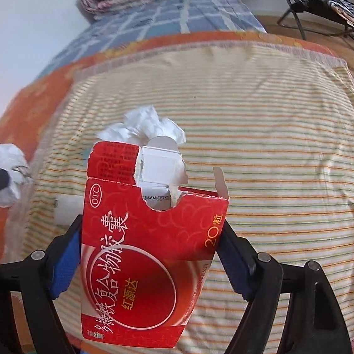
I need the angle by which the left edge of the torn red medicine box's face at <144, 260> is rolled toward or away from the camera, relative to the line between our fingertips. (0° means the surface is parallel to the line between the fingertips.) 1 deg away
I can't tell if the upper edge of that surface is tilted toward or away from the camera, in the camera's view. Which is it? toward
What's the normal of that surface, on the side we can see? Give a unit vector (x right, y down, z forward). x=0.12, y=0.11, z=-0.99
